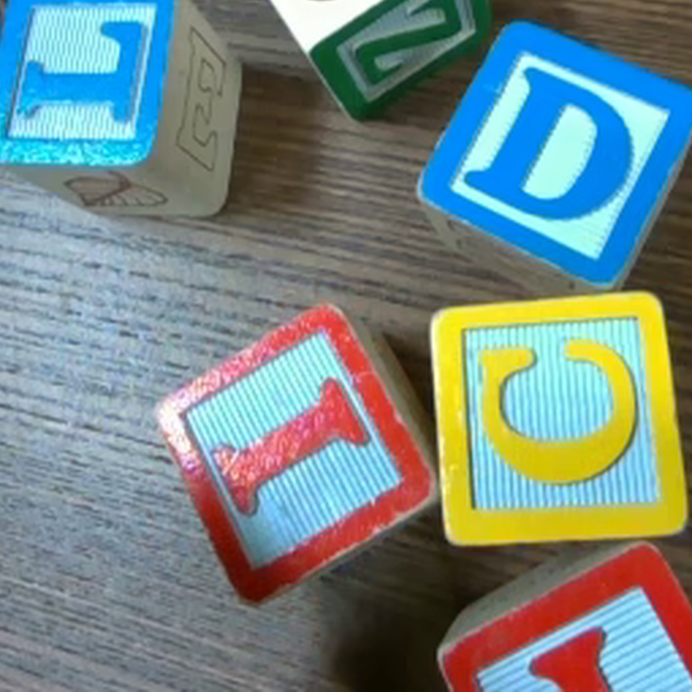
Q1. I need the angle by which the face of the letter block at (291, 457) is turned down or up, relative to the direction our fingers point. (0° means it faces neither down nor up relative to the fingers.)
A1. 40 degrees up

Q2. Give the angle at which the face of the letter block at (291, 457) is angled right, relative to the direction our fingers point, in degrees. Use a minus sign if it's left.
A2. -14

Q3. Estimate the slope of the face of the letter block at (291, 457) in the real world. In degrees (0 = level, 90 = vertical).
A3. 0 degrees

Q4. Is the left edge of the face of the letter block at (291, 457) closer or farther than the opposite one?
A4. farther

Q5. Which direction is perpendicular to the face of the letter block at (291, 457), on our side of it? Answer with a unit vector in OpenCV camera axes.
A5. x=-0.24, y=-0.11, z=-0.96

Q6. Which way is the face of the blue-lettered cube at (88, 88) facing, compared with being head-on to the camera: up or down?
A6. up

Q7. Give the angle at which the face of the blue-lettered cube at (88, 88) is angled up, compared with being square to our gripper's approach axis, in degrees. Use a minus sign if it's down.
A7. 39

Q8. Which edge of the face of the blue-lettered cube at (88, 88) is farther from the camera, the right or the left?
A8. left

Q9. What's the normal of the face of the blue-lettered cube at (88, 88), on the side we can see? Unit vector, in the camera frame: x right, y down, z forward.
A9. x=-0.25, y=-0.10, z=-0.96

